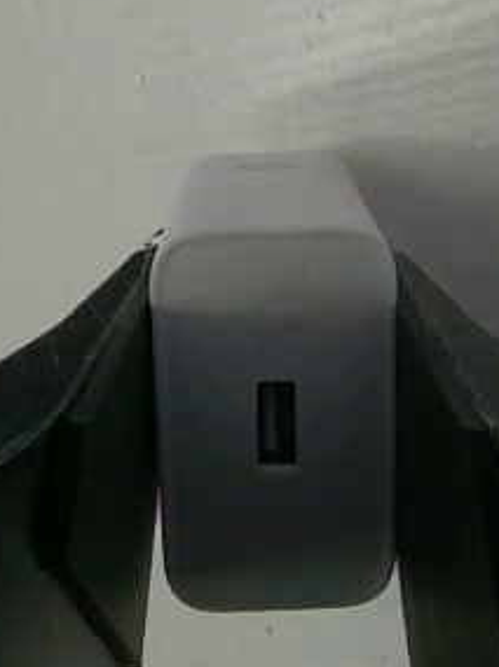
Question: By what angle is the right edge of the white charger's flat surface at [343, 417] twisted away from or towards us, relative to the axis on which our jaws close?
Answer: 1° away

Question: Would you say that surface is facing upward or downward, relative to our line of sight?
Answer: down

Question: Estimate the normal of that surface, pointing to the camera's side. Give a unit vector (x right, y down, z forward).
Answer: (-0.02, 0.26, -0.97)

